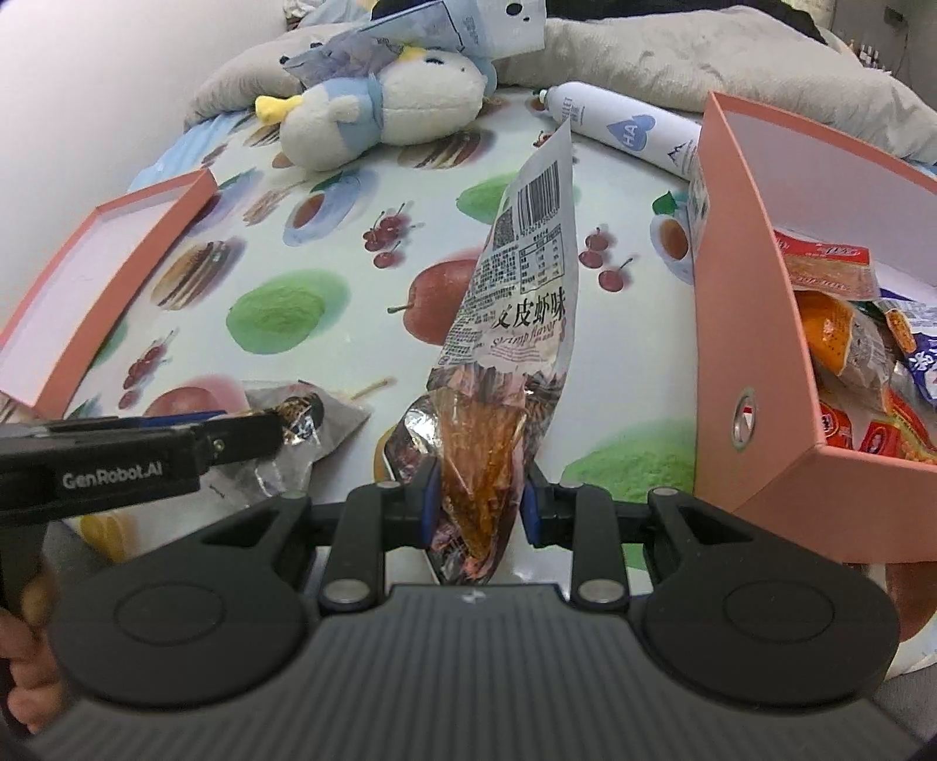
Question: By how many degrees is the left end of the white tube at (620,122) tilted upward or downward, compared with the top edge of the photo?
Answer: 23 deg up

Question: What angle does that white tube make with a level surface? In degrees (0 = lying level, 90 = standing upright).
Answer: 3 deg

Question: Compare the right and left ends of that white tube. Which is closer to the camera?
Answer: right

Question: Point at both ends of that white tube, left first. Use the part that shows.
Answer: (540,91) and (697,158)

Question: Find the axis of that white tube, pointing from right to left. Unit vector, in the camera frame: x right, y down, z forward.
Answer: (-0.70, -0.60, 0.40)

